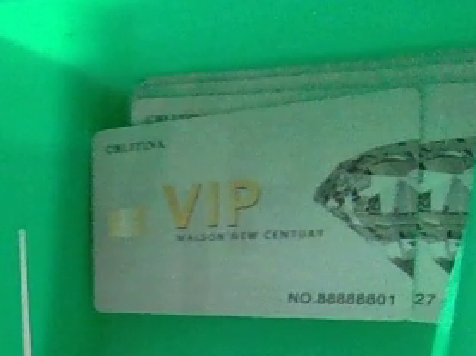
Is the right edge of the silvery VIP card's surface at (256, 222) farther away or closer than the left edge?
closer
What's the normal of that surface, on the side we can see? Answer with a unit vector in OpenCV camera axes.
x=-0.30, y=-0.05, z=-0.95
